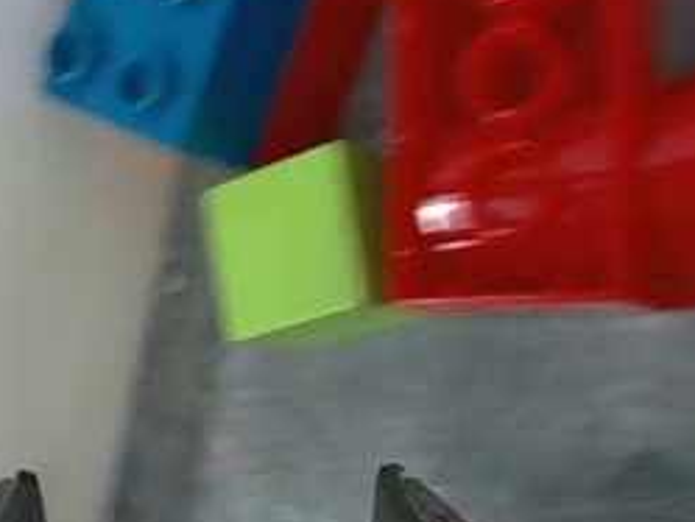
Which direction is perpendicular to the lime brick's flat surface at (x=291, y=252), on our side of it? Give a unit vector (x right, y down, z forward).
x=-0.54, y=-0.03, z=-0.84
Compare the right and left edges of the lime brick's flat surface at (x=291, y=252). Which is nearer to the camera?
The right edge
